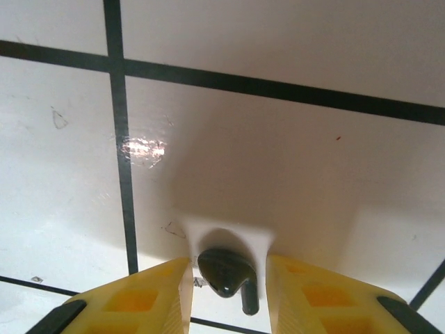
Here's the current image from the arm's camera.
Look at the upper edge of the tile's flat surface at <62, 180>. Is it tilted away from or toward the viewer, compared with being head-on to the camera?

Toward.

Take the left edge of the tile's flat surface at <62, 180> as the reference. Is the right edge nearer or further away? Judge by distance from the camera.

Nearer.

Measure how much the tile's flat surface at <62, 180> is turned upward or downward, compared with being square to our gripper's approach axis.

Down by 4 deg.

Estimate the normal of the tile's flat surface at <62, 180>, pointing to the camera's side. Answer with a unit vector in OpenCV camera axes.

(-0.14, 0.50, -0.86)

